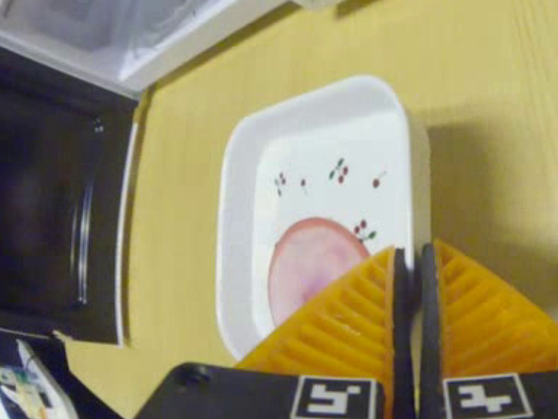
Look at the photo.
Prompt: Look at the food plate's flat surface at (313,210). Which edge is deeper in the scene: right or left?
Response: the left edge

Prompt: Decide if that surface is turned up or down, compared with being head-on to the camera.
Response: up

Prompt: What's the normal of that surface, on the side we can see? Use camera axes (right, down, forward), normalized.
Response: (-0.78, -0.12, -0.62)

